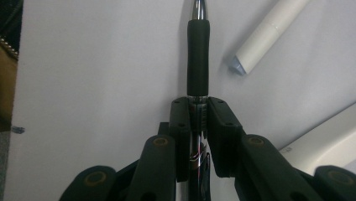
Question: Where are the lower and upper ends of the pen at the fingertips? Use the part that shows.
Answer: 201,200 and 195,0

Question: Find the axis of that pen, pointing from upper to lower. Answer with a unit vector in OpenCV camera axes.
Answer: x=0.05, y=0.98, z=0.19

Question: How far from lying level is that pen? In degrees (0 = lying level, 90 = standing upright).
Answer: 1°

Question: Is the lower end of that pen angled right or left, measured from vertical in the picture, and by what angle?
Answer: right by 2°

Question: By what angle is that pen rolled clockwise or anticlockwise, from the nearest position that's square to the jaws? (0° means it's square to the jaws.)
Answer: anticlockwise by 3°

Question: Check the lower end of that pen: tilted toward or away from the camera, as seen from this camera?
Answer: away

